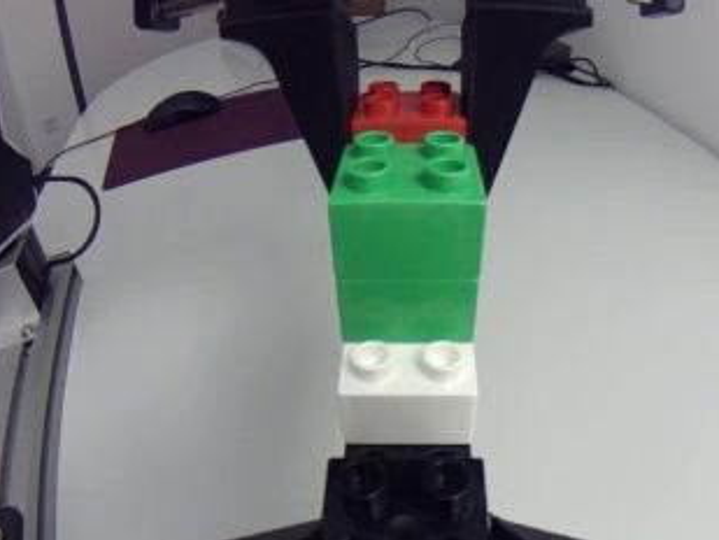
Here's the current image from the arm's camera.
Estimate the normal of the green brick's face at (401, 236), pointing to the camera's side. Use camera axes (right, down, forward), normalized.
x=-0.09, y=0.52, z=-0.85
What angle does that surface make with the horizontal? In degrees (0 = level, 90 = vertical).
84°
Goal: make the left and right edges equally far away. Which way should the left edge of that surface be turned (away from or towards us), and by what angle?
turn it 2° towards us
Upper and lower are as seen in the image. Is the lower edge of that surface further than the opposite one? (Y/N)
Y
